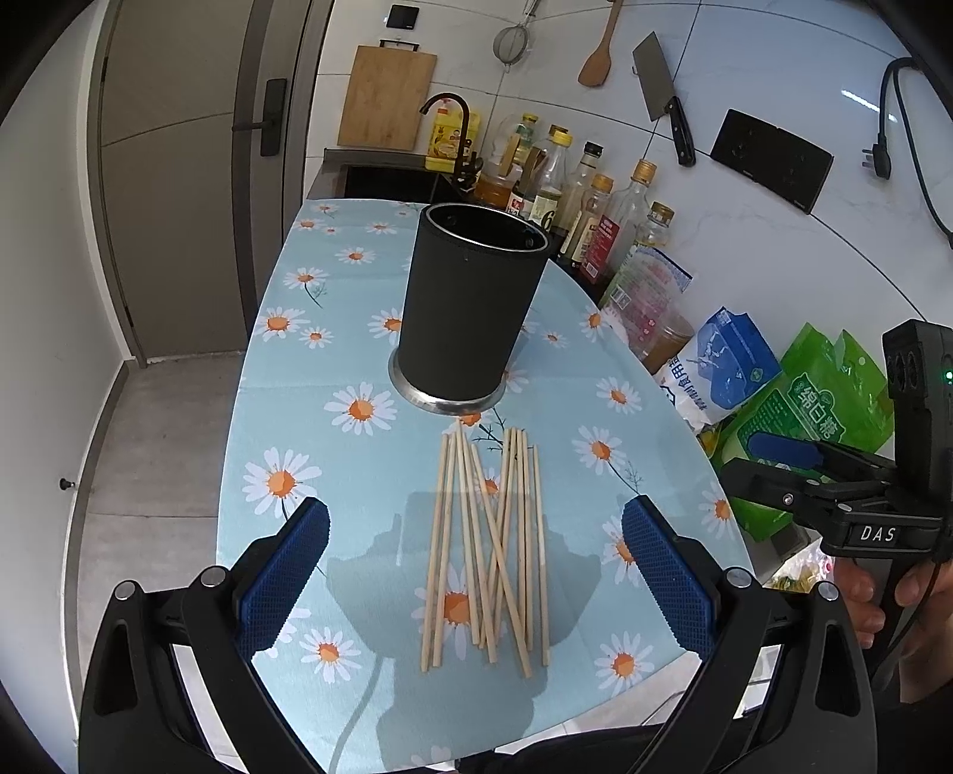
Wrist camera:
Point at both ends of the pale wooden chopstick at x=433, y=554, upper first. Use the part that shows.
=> x=445, y=434 and x=424, y=672
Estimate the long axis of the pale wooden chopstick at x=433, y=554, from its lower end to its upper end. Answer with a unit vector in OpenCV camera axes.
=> x=0.03, y=-0.68, z=0.73
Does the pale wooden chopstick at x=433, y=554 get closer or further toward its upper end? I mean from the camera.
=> Further.
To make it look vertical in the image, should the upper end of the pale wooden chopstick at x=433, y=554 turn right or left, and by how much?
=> Turn it 5 degrees left.
